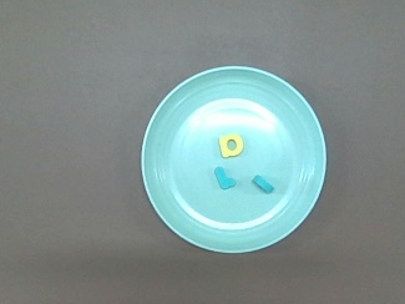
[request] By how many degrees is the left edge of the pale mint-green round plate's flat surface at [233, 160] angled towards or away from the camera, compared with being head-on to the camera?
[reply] 3° towards
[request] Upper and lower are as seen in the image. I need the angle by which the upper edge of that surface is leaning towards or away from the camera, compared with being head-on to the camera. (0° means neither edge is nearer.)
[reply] 1° towards
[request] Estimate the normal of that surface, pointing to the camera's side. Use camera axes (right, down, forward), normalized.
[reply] [-0.01, 0.00, -1.00]
